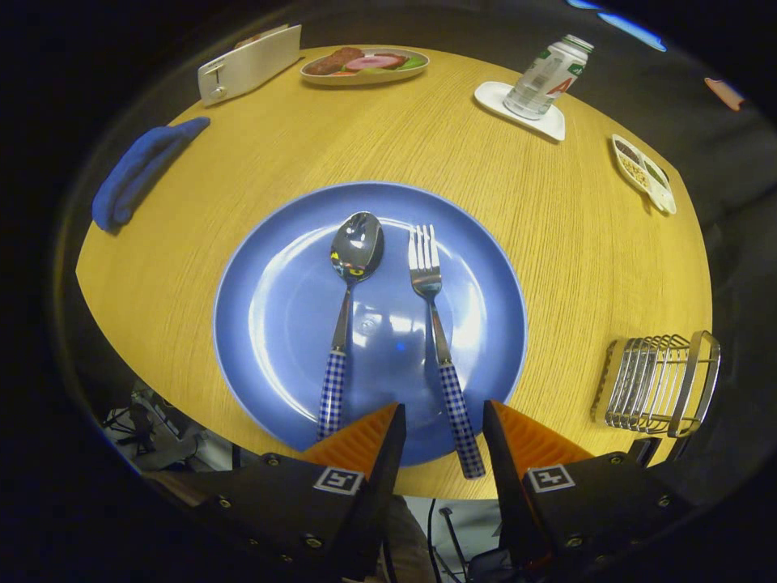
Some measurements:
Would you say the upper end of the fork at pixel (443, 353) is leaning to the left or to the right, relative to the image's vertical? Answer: left
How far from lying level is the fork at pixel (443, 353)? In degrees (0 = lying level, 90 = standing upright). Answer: 14 degrees
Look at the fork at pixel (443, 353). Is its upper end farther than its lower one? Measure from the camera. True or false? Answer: true
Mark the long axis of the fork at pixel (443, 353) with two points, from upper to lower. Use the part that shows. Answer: (416, 226) and (474, 478)
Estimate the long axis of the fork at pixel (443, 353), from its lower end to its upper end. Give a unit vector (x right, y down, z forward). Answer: (-0.11, -0.89, 0.44)
